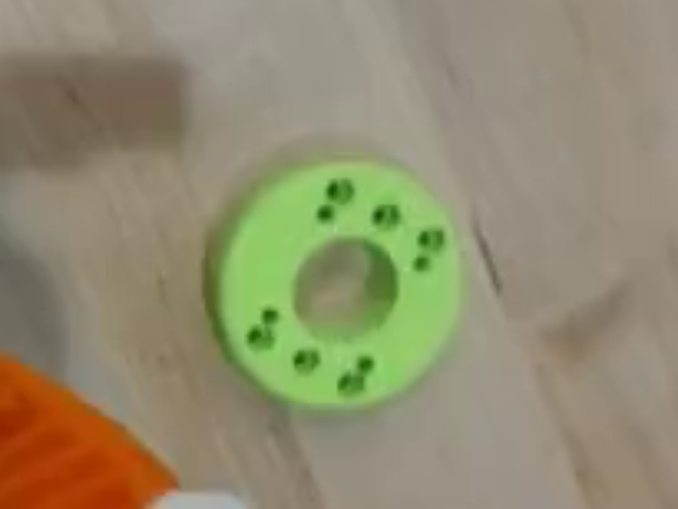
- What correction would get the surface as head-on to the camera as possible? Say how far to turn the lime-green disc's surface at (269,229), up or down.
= turn it 7 degrees up
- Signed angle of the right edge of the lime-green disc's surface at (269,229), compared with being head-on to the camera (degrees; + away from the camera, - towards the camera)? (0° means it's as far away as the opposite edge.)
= 20
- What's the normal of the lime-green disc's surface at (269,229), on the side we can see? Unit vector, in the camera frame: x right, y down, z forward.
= (0.38, 0.13, -0.92)
